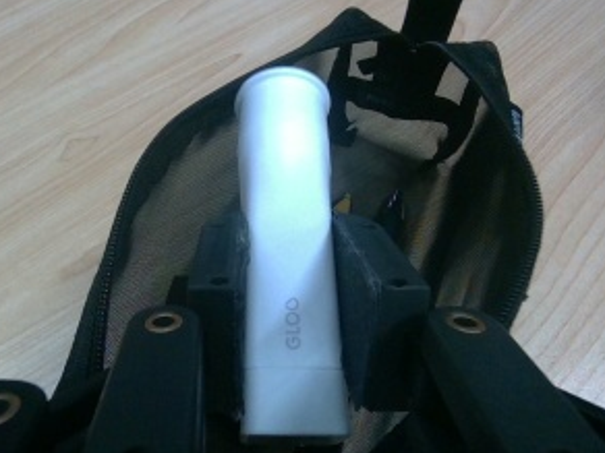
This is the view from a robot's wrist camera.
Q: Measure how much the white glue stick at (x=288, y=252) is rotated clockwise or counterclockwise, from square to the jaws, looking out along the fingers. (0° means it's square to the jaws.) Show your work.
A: Ends: upper (x=281, y=68); lower (x=295, y=441)
Axis, lower to upper (right, down, forward): [-0.05, -0.92, 0.38]
Fingers: [-0.12, -0.28, 0.95]
Result: 0°
